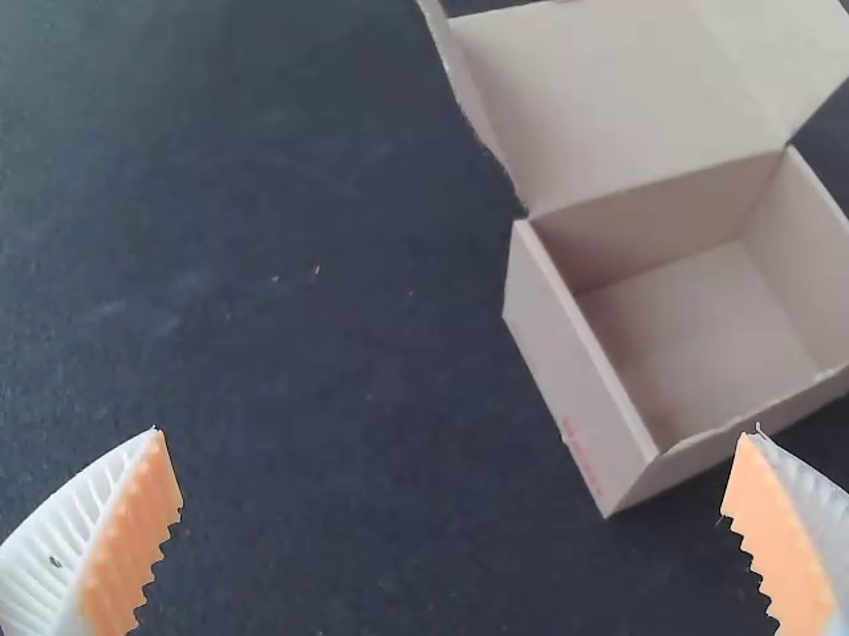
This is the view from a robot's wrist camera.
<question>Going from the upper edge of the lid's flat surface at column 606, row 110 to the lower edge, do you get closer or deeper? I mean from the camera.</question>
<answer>Closer</answer>
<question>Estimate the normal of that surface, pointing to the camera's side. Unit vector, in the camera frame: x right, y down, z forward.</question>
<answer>[0.04, -0.35, -0.94]</answer>
